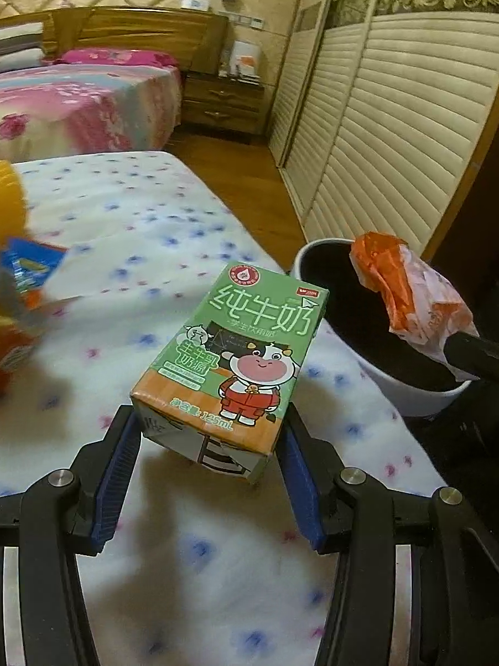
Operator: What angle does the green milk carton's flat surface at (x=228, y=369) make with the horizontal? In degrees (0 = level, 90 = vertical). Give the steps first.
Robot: Normal (right, down, forward): [0.09, -0.69, -0.71]
Up: [0.27, -0.67, -0.70]
Result: 11°.
